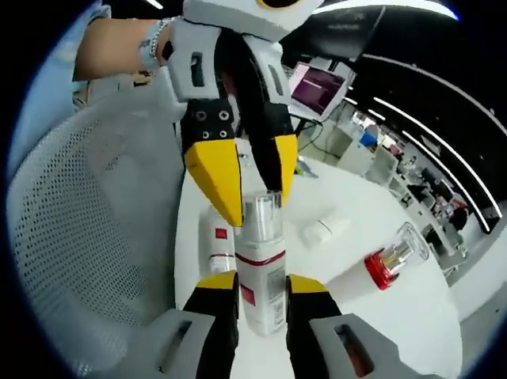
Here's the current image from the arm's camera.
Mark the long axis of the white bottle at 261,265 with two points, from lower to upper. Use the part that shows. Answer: 267,335 and 256,193
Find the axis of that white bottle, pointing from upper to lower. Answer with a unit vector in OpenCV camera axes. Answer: x=0.06, y=0.99, z=0.10
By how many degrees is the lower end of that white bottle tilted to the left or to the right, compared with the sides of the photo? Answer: 4 degrees right
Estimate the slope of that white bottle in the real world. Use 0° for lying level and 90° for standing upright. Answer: 50 degrees
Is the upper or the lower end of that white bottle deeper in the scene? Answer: lower
